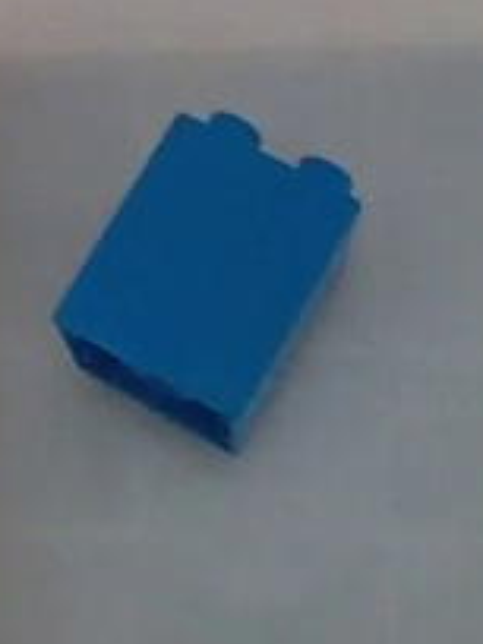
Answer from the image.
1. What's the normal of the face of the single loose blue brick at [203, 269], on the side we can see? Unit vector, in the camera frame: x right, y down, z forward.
[0.04, -0.25, -0.97]
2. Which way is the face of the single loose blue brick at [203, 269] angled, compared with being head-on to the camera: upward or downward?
upward
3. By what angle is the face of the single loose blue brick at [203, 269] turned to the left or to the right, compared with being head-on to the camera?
1 degree to the right
